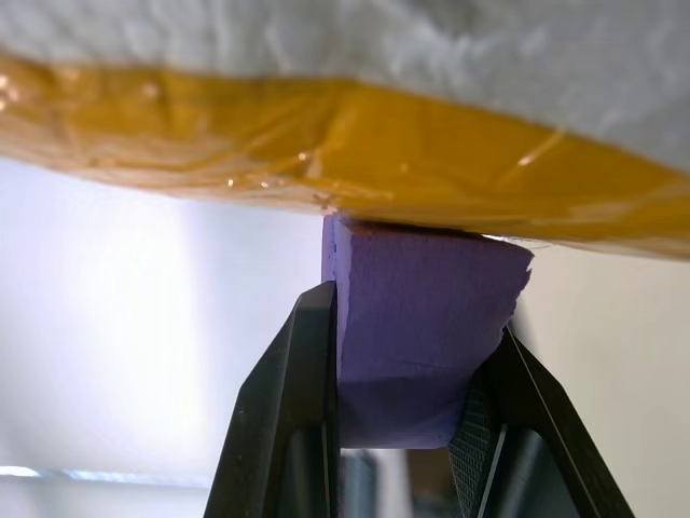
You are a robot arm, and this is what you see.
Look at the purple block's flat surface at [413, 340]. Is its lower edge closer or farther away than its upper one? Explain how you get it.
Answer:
Normal (right, down, forward): [0.06, 0.47, -0.88]
Result: farther away
